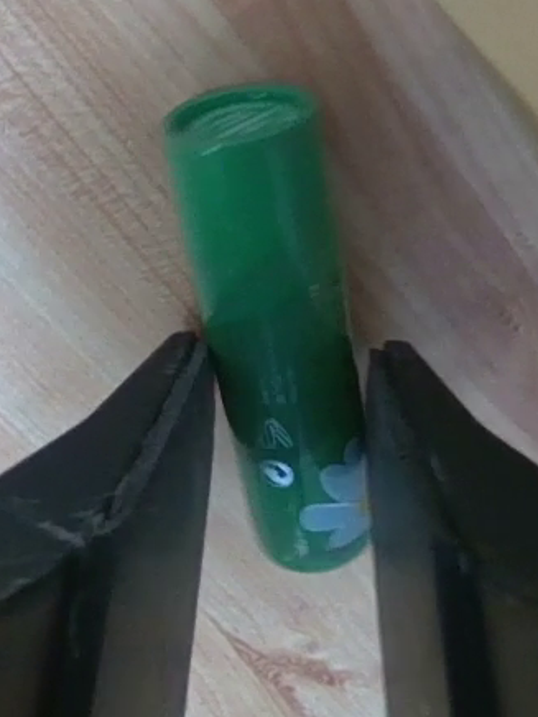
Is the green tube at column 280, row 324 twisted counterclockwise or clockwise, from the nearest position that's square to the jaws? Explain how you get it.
Ends: upper column 241, row 85; lower column 320, row 570
Axis, lower to upper (right, down, forward): [-0.15, -0.86, -0.48]
Fingers: [0.01, -0.84, 0.54]
Result: CCW
